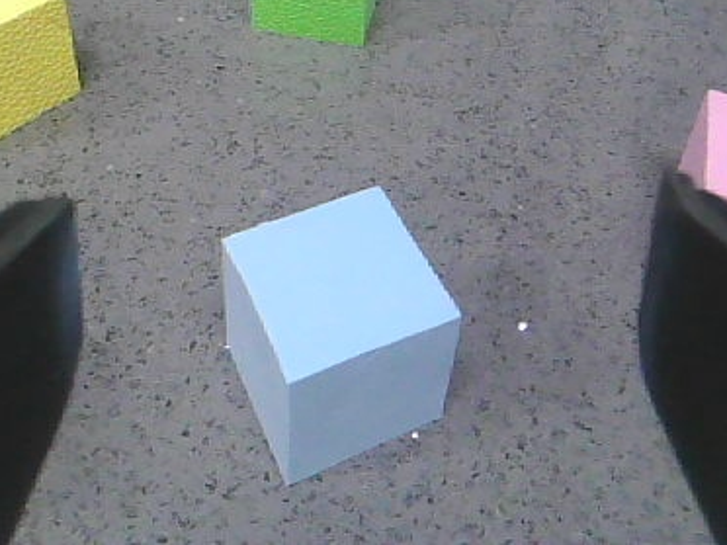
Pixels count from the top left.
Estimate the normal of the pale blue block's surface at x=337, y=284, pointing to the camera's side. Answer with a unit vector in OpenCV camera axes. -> [0.05, -0.61, -0.79]
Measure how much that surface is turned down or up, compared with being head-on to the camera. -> 37 degrees up.
